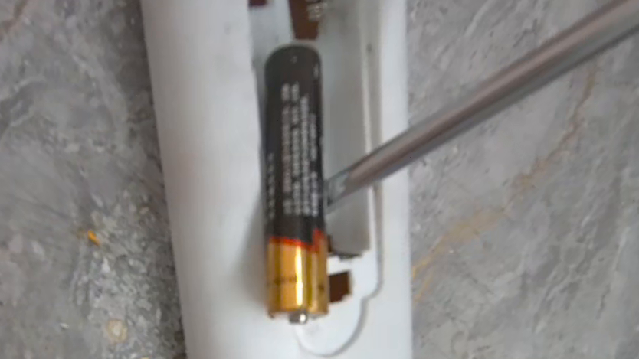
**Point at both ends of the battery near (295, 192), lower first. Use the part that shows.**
(300, 323) and (289, 45)

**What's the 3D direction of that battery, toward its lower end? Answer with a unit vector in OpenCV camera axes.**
x=0.06, y=0.97, z=-0.22

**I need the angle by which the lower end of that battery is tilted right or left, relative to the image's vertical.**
right by 2 degrees

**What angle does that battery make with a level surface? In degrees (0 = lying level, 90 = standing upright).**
9 degrees

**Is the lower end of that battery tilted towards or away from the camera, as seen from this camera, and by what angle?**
towards by 12 degrees

